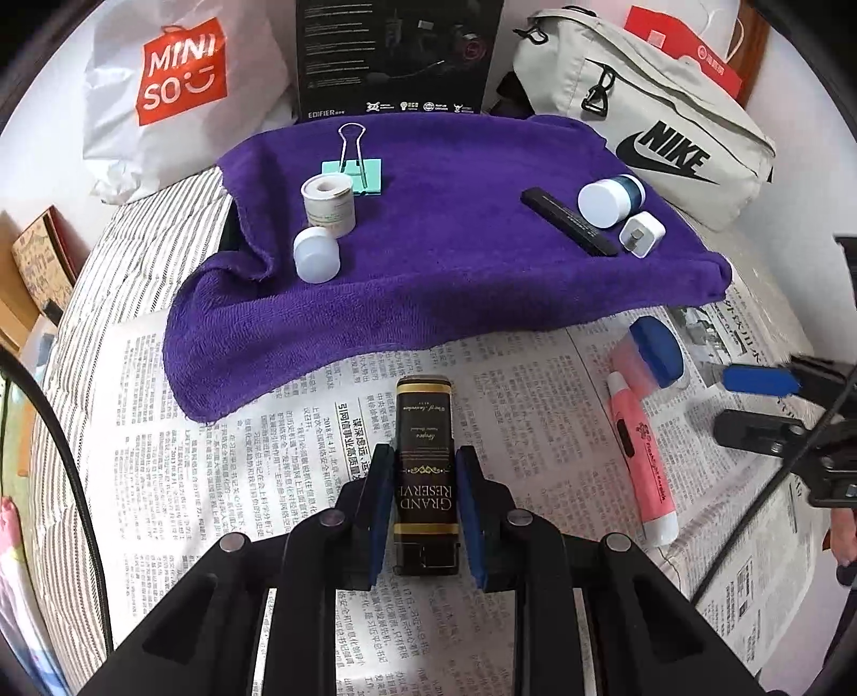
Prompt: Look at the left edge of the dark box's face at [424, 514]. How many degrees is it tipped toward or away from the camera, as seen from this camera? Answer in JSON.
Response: {"direction": "toward", "degrees": 2}

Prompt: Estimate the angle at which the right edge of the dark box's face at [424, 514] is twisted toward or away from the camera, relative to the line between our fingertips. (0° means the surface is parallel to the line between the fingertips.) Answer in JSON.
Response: {"direction": "away", "degrees": 1}

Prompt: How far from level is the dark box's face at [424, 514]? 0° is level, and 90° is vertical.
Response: 4 degrees

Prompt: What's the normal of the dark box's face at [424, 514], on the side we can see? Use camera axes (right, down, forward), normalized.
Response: [0.04, -0.50, -0.87]

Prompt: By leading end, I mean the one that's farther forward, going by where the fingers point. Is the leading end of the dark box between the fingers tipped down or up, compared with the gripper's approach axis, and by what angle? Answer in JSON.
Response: {"direction": "up", "degrees": 47}

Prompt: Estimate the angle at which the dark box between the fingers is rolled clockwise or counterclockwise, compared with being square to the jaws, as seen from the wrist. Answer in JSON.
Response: {"direction": "counterclockwise", "degrees": 2}

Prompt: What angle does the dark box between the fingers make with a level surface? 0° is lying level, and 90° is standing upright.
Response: 1 degree

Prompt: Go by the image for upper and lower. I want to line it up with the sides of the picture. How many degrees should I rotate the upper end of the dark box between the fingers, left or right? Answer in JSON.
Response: {"turn": "right", "degrees": 1}

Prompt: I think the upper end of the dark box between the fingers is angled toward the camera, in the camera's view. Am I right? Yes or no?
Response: no

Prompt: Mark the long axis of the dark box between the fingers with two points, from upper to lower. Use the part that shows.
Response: [422, 375] and [427, 576]

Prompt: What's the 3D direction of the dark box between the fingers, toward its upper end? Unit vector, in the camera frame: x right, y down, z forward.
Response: [-0.03, -0.85, 0.52]

